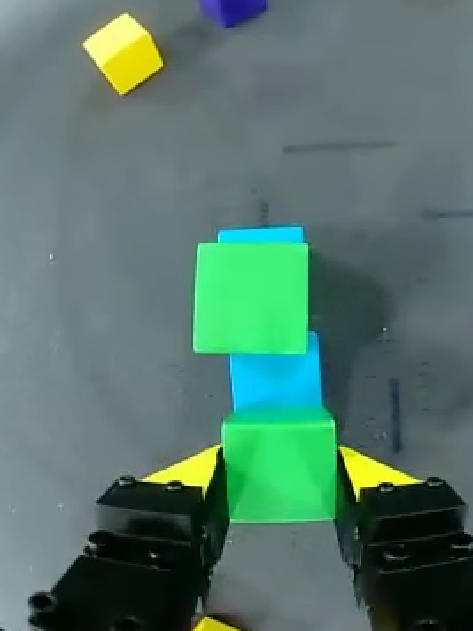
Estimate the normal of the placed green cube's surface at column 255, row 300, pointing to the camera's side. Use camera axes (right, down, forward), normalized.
(-0.15, -0.06, -0.99)
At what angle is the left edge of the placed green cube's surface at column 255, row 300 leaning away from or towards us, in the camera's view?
Away from us by 6°.
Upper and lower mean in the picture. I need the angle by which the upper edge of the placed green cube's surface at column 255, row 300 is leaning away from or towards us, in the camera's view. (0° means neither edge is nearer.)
Away from us by 6°.
